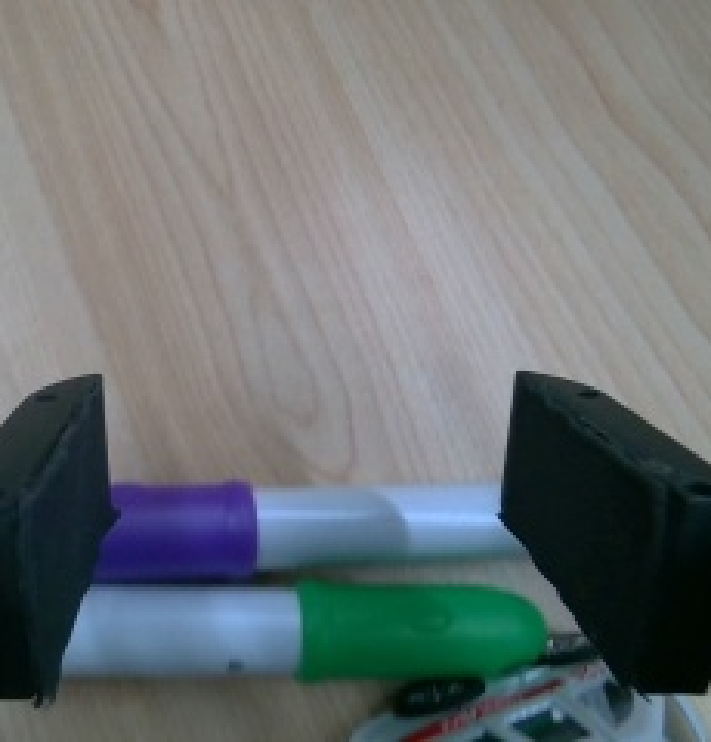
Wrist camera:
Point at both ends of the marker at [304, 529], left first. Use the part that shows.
[97, 535] and [520, 522]
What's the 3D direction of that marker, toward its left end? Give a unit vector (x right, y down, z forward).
(-0.95, -0.01, -0.33)
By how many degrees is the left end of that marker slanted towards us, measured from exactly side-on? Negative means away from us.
16
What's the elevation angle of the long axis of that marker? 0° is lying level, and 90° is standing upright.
1 degree
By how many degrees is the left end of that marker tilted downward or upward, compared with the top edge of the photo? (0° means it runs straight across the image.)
Downward by 2 degrees
